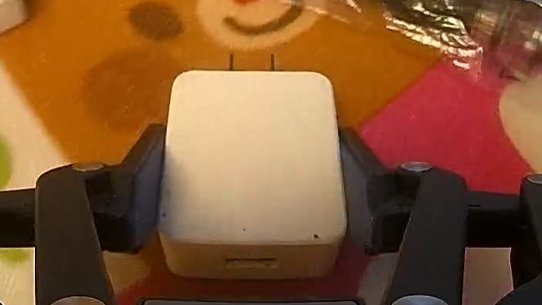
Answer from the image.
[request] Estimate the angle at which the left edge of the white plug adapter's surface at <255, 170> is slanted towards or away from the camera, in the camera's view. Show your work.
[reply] Normal (right, down, forward): [0.03, -0.45, -0.89]
Result: towards by 1 degree
